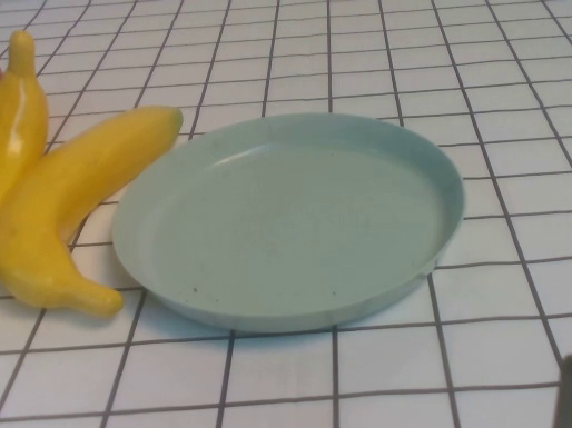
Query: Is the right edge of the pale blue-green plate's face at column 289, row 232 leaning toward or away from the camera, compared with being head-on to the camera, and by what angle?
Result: 7 degrees toward
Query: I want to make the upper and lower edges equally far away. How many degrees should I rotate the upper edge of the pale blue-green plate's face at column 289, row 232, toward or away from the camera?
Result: turn it 52 degrees toward the camera
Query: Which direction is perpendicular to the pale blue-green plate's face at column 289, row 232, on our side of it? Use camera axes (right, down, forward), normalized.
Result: x=-0.08, y=-0.80, z=-0.60
